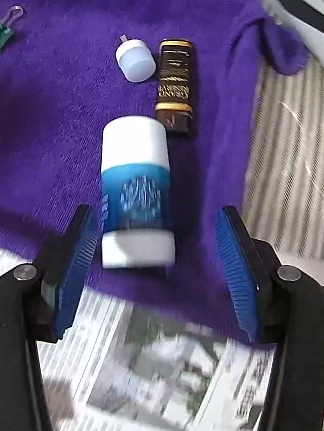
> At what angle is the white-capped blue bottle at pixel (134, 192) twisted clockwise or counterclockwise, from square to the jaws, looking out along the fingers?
6° counterclockwise
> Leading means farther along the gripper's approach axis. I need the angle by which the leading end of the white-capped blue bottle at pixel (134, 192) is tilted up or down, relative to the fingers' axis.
47° up
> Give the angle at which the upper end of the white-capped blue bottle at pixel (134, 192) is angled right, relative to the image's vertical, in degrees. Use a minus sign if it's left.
-3
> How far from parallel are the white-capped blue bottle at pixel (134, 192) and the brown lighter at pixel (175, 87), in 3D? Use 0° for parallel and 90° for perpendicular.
7°
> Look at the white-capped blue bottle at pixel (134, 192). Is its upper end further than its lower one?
Yes
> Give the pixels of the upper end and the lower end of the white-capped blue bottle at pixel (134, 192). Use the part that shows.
(131, 116) and (139, 268)
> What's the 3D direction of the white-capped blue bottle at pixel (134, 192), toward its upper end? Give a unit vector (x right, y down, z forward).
(-0.08, -0.97, 0.22)
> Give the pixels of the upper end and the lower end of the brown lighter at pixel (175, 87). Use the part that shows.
(176, 39) and (174, 134)
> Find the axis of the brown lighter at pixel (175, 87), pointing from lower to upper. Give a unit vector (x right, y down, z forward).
(0.05, -0.97, 0.22)
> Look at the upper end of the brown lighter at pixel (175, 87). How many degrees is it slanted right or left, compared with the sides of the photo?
1° right
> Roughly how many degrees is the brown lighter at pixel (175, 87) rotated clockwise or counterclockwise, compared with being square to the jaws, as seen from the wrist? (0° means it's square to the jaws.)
4° clockwise
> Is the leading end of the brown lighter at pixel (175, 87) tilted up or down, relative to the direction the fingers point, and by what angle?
47° up
